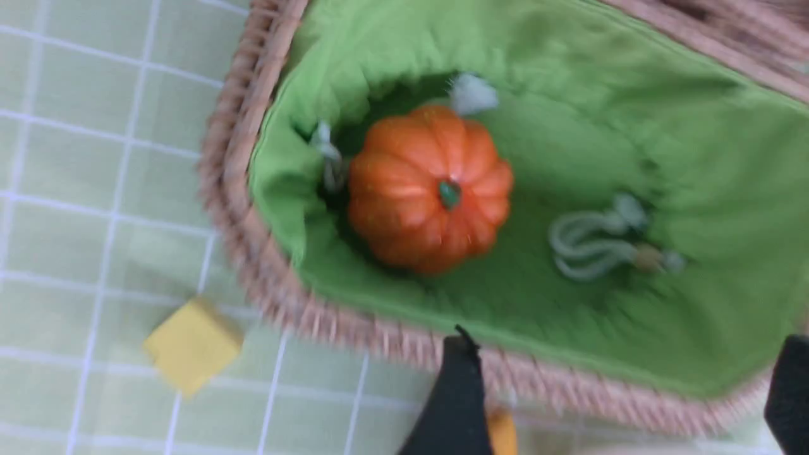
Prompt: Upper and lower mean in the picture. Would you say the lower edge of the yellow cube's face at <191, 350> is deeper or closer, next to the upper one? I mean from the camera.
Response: deeper

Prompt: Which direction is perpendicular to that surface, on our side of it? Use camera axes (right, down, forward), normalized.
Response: [0.23, 0.07, -0.97]

